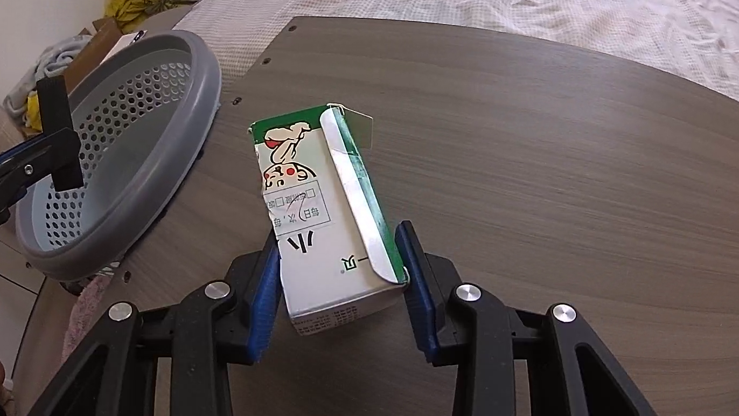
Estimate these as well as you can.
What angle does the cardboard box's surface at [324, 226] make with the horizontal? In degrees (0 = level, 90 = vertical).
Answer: 12 degrees
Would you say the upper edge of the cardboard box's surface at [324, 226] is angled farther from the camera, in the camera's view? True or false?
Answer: true
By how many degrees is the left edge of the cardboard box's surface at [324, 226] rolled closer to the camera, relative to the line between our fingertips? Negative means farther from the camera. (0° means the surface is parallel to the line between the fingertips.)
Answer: -3
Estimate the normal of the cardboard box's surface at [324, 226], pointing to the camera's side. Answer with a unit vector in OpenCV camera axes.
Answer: x=0.01, y=-0.44, z=-0.90
